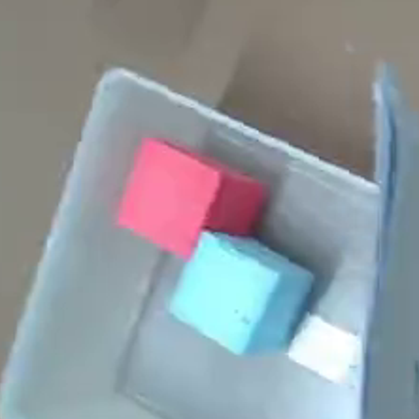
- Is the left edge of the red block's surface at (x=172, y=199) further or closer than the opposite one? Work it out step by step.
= Normal (right, down, forward): x=-0.52, y=-0.08, z=-0.85
Result: further
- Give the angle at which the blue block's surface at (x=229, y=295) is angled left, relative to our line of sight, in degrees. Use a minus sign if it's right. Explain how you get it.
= Normal (right, down, forward): x=-0.51, y=-0.09, z=-0.86
Result: 29
